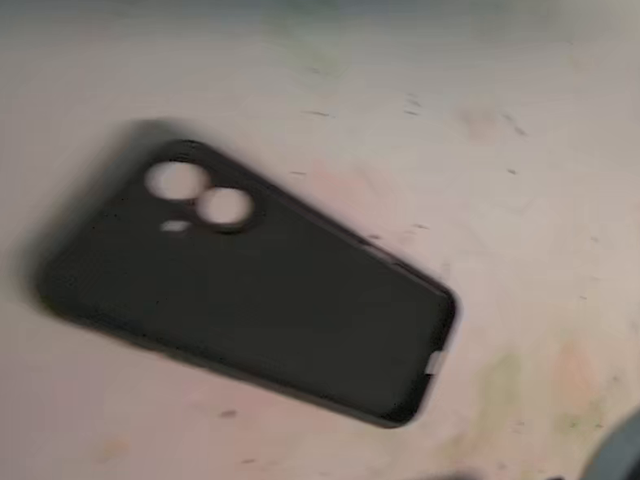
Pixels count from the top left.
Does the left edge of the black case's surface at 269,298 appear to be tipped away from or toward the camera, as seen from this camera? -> toward
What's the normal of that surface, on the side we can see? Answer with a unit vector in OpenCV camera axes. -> (0.45, -0.17, -0.87)
